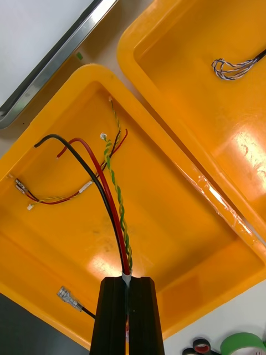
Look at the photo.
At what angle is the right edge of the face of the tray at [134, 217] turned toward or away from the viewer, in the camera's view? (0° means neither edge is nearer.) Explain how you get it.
Normal (right, down, forward): [0.03, 0.35, -0.94]
Result: 2° away
